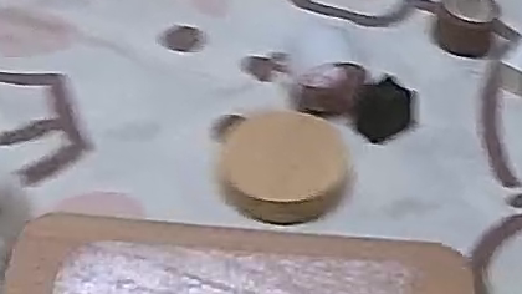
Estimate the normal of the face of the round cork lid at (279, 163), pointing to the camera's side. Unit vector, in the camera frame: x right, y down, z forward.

[0.01, -0.71, -0.71]

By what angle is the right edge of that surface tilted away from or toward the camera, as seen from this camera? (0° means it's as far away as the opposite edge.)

2° away

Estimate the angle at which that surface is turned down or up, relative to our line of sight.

44° up

